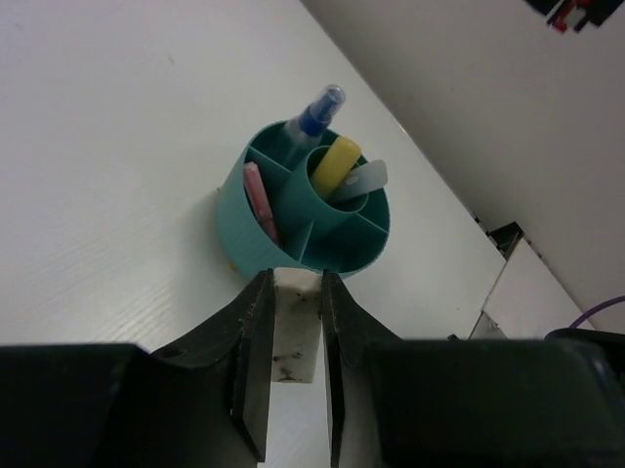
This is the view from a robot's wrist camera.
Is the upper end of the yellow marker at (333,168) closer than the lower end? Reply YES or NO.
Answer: YES
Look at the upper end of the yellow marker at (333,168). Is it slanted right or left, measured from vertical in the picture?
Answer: Right
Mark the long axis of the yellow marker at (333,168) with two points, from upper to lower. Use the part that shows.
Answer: (352,141) and (315,194)
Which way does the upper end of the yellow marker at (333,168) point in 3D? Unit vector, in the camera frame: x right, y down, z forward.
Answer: [0.53, -0.71, -0.47]
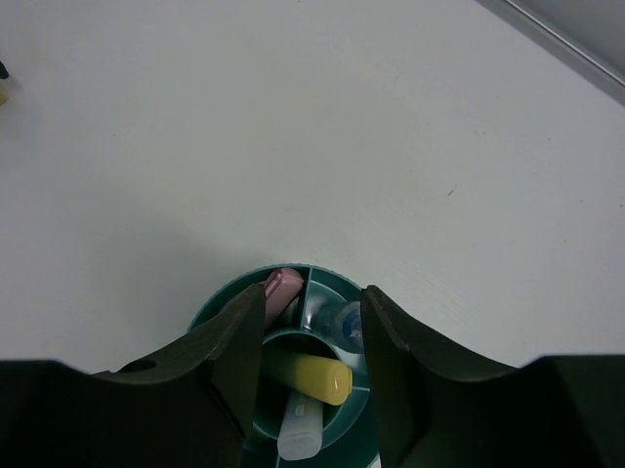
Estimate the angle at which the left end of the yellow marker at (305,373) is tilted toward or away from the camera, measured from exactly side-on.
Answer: 50° away
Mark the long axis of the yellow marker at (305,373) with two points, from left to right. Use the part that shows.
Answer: (260,358) and (351,389)
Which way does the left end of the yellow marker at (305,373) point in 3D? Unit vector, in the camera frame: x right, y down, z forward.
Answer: [-0.63, 0.06, 0.78]
